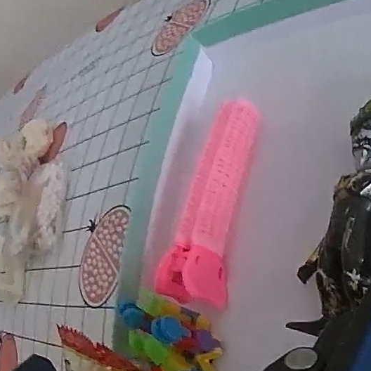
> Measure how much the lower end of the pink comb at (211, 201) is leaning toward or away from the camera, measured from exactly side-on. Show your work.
Ends: lower (186, 305); upper (247, 100)
Axis, upper to lower (right, down, forward): [-0.33, 0.87, -0.36]
Result: Toward the camera by 22 deg.
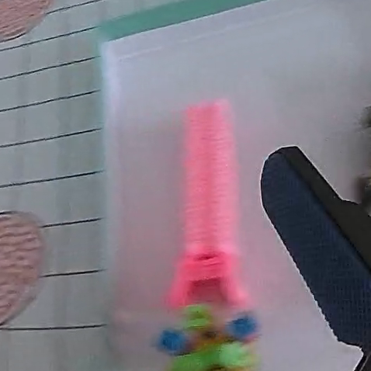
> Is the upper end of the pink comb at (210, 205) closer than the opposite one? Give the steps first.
Ends: upper (208, 100); lower (206, 308)
Axis, lower to upper (right, down, forward): [0.01, -0.89, 0.45]
Result: No.
